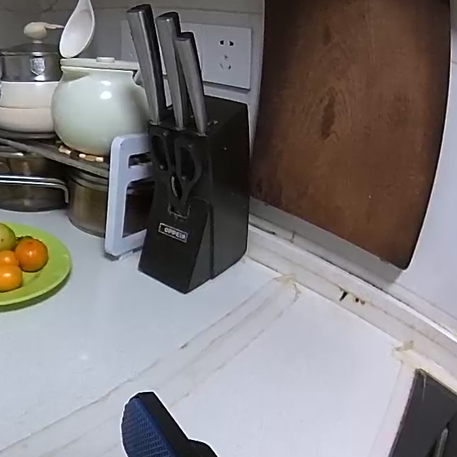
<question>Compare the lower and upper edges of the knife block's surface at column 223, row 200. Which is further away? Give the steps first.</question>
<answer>Normal (right, down, forward): (0.86, 0.33, -0.38)
Result: lower</answer>
